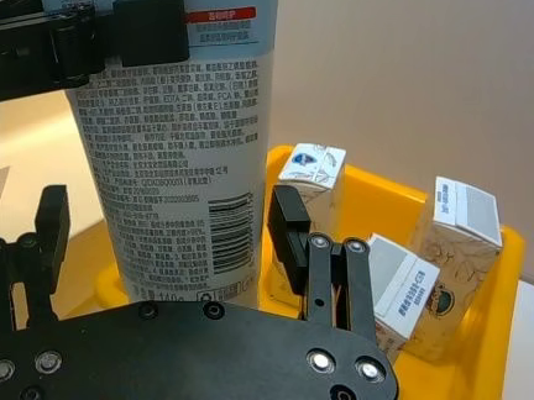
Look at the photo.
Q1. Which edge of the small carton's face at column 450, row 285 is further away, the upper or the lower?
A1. The lower edge

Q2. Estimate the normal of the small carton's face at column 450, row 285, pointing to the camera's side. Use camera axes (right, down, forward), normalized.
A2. (-0.36, 0.44, -0.82)

